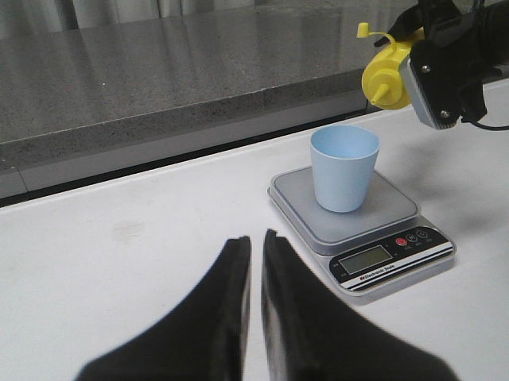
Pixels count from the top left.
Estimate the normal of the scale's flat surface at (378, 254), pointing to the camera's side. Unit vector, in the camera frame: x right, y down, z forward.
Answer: (-0.01, -0.73, -0.68)
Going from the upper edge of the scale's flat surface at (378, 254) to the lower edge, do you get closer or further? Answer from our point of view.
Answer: closer
